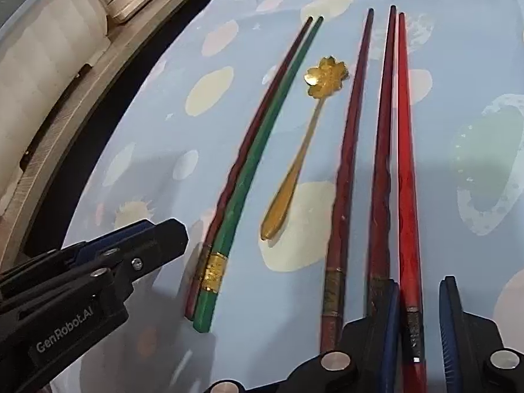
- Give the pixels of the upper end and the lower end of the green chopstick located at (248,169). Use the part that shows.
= (321,16) and (199,332)
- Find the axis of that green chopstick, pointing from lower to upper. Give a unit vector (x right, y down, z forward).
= x=0.29, y=-0.85, z=0.43
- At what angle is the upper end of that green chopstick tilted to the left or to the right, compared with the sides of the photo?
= Right by 21°
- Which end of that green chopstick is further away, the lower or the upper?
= Upper
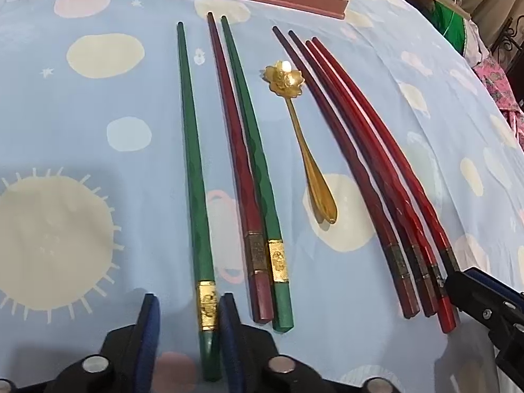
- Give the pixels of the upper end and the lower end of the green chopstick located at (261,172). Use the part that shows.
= (222,16) and (287,331)
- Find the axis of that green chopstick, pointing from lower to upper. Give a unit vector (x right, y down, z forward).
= x=-0.16, y=-0.85, z=0.50
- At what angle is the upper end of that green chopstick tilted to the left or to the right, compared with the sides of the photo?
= Left by 12°
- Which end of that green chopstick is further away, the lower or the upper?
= Upper
